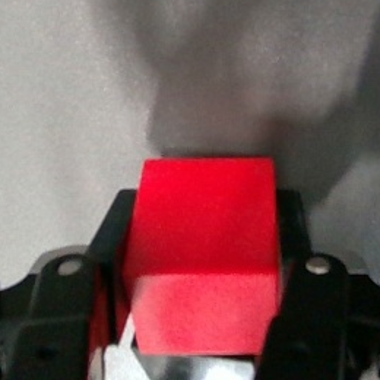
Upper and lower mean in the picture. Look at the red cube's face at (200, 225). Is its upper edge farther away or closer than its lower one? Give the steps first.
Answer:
Normal (right, down, forward): (-0.09, -0.61, -0.79)
Result: farther away
